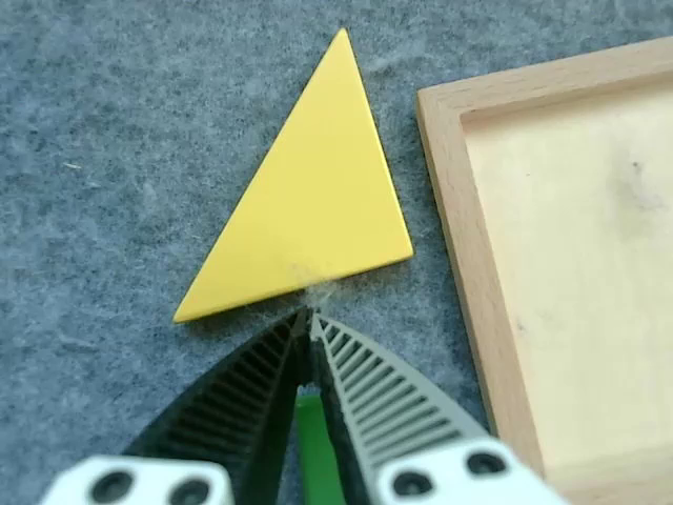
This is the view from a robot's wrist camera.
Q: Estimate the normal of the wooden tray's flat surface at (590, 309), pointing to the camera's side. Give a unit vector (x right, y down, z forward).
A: (-0.03, -0.09, -1.00)
